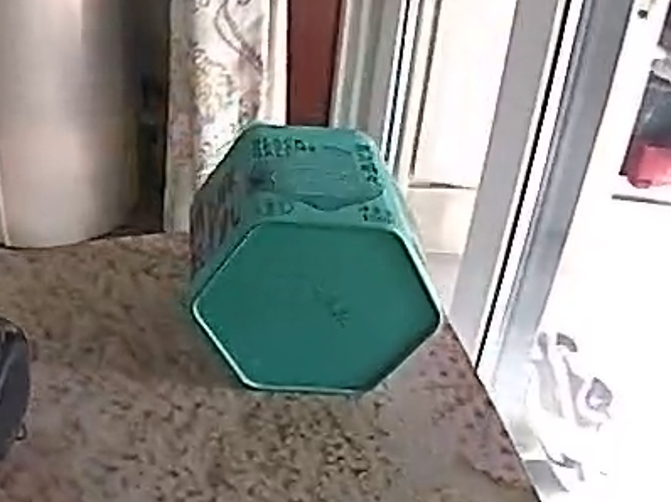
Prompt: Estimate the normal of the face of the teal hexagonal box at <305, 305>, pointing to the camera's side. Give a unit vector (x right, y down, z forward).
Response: x=0.08, y=0.57, z=-0.82

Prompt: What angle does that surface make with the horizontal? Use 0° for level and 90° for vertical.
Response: 90 deg

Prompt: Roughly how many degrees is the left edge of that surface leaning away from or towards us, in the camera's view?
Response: towards by 4 deg

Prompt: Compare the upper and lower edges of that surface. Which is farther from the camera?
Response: lower

